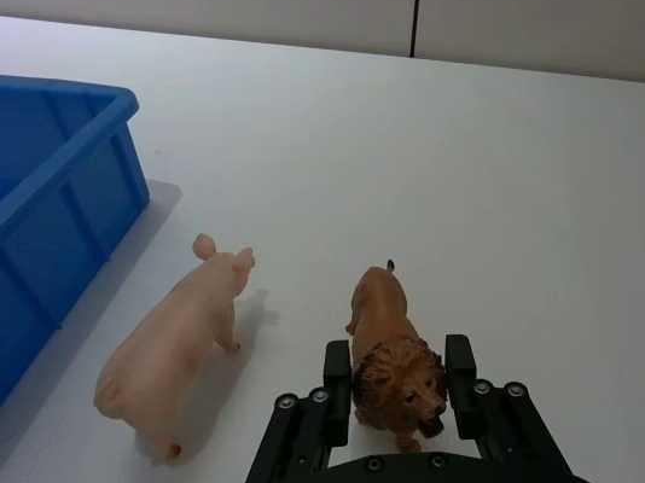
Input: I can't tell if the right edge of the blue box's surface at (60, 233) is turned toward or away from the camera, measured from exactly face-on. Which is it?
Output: away from the camera
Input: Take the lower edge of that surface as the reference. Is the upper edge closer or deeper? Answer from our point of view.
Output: closer
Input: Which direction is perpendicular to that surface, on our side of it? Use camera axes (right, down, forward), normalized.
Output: x=0.98, y=0.15, z=-0.10
